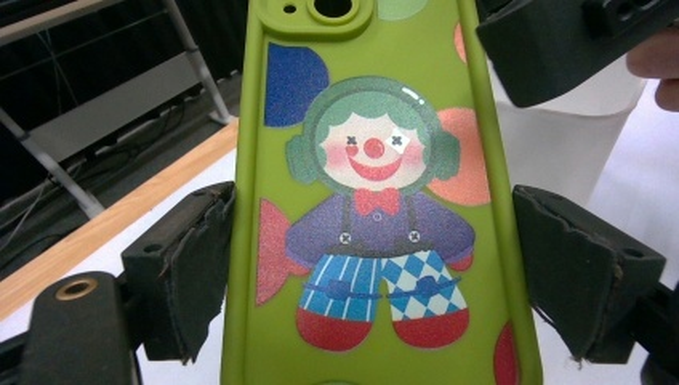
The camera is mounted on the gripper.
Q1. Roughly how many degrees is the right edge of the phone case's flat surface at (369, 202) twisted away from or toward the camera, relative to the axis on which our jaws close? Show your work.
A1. Normal (right, down, forward): x=0.02, y=-0.30, z=-0.95
Line between the fingertips: x=1.00, y=0.00, z=0.00
Result: Away by 1 degree.

